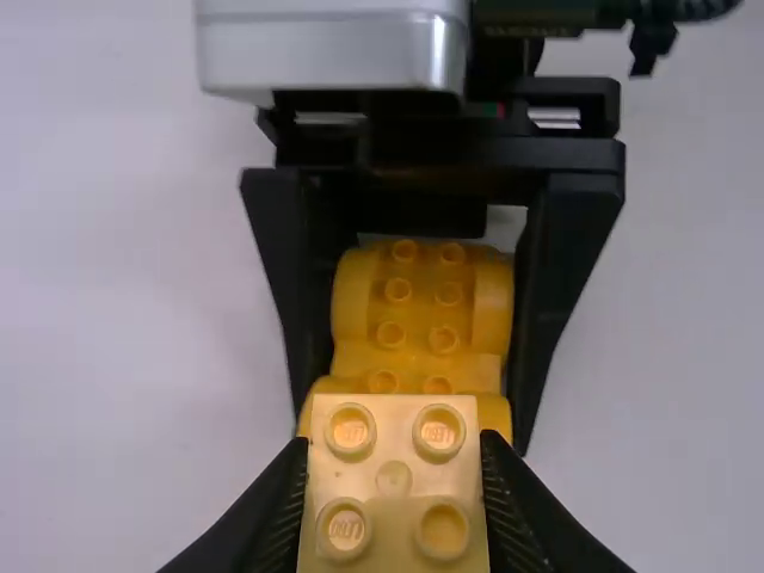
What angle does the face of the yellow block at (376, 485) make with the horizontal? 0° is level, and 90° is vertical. 3 degrees
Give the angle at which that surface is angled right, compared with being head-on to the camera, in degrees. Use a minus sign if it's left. -6
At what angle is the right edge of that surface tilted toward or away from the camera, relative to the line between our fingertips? toward by 3 degrees
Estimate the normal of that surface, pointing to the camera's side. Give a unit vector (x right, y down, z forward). x=-0.08, y=-0.51, z=-0.86
